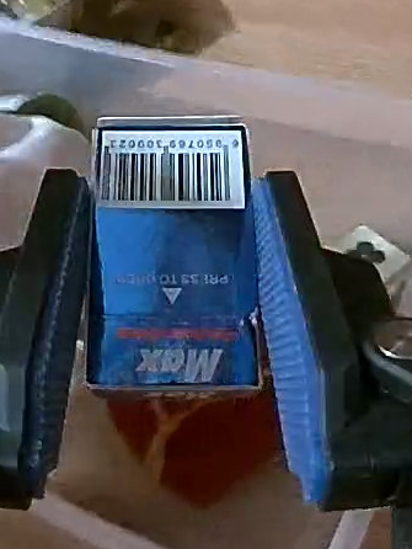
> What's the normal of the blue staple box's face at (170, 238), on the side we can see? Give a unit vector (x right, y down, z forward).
x=0.06, y=-0.27, z=-0.96
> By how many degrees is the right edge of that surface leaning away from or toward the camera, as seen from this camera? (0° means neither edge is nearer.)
1° away
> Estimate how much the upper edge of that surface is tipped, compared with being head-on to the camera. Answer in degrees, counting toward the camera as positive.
-18
